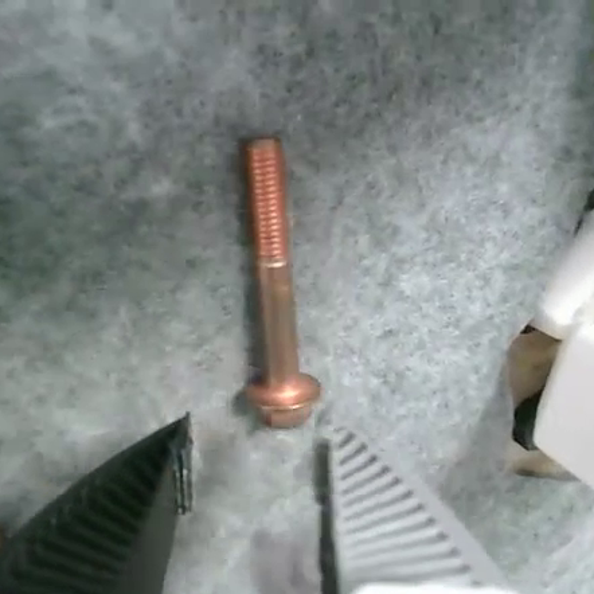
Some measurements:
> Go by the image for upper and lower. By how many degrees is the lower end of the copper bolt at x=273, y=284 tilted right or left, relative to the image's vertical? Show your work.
Ends: lower x=285, y=427; upper x=262, y=138
Result: right by 5 degrees
